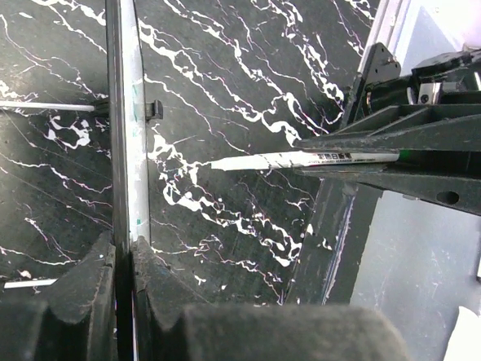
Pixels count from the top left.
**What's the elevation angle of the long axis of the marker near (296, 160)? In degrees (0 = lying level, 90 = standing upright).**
30°

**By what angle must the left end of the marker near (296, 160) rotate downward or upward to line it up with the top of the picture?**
turn it 2° upward

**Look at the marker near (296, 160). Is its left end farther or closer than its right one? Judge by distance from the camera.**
closer

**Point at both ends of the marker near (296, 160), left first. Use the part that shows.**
(211, 163) and (399, 156)

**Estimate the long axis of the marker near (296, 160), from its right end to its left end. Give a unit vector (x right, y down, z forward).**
(-0.97, 0.03, -0.24)

